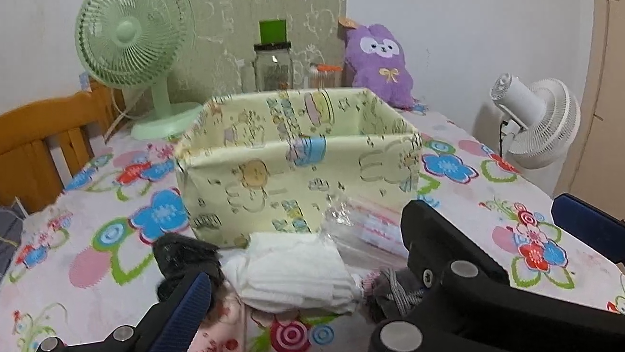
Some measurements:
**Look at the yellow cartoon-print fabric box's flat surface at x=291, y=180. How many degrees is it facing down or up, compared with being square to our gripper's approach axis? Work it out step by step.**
Normal (right, down, forward): x=0.18, y=0.50, z=-0.85
Fingers: x=0.00, y=-0.21, z=0.98
Result: 19 degrees down

